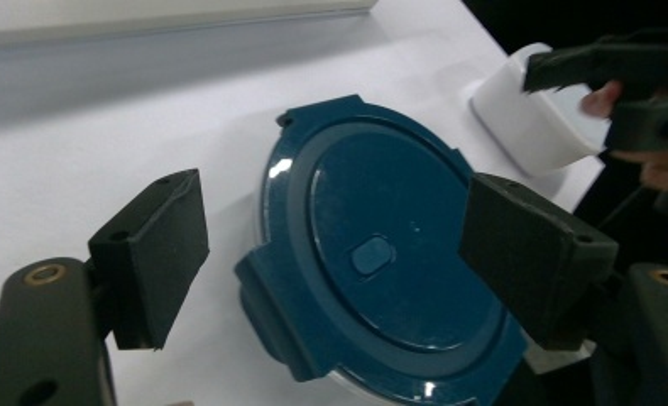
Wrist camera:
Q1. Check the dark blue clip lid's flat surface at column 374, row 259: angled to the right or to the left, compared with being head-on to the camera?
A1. To the right.

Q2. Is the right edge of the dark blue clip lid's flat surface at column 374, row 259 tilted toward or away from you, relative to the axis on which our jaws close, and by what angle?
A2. 26° away from me.

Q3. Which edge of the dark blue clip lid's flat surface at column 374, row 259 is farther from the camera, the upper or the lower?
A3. The upper edge.

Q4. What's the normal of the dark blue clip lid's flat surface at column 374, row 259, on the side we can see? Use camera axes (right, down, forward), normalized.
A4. (0.49, -0.43, -0.76)

